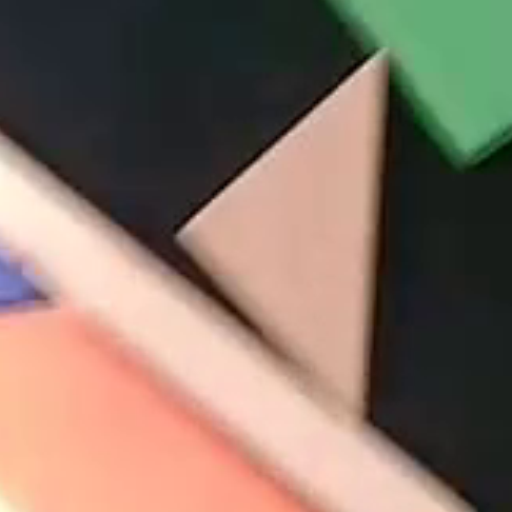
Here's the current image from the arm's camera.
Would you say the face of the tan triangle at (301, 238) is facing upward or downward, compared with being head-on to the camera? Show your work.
Normal (right, down, forward): (-0.06, -0.13, -0.99)
Result: up
